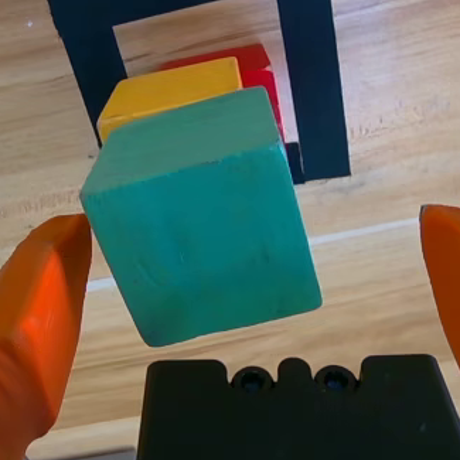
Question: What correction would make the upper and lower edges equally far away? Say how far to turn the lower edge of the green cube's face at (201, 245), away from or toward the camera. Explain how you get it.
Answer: Normal (right, down, forward): [0.03, 0.48, -0.88]
Result: turn it toward the camera by 30 degrees

